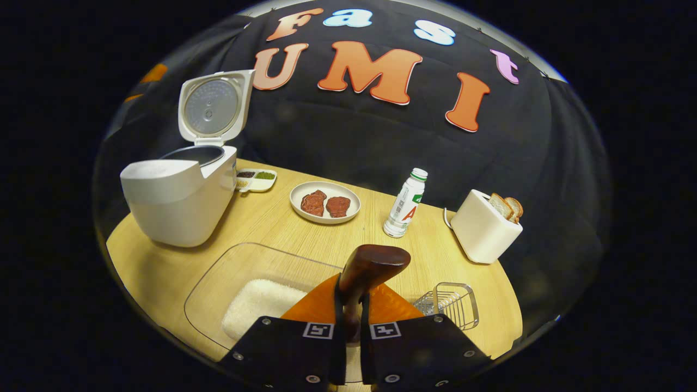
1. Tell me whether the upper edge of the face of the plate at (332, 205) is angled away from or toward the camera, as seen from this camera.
away
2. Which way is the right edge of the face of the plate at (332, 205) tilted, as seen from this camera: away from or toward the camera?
away
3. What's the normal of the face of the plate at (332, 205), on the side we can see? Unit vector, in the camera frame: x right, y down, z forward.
(0.19, -0.86, -0.47)
